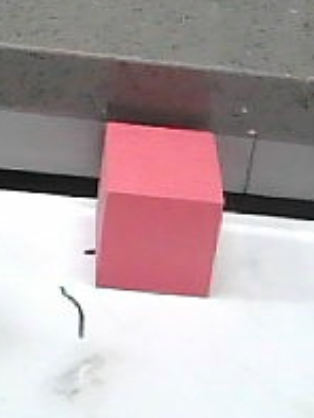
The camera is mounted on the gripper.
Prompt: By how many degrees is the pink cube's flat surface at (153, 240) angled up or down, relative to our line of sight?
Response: 41 deg down

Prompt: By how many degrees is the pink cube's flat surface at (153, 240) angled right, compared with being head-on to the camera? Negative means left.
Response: 2

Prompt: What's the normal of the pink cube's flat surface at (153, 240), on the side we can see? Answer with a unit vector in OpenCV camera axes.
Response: (0.03, 0.63, -0.77)

